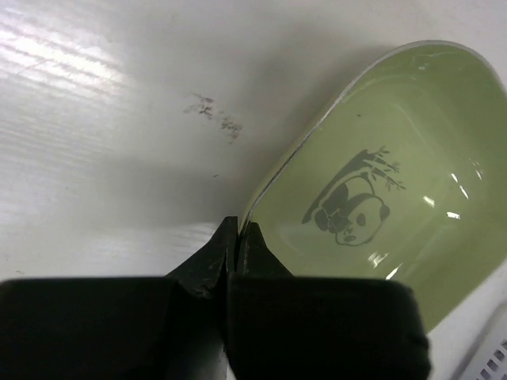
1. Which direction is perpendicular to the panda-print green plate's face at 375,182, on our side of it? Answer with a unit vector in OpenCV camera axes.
(0.25, 0.33, -0.91)
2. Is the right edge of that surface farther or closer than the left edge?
Farther
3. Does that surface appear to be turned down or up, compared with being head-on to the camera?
Down
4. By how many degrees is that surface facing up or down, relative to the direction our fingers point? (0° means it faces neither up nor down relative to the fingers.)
Up by 30 degrees
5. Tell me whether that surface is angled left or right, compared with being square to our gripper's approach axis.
Right
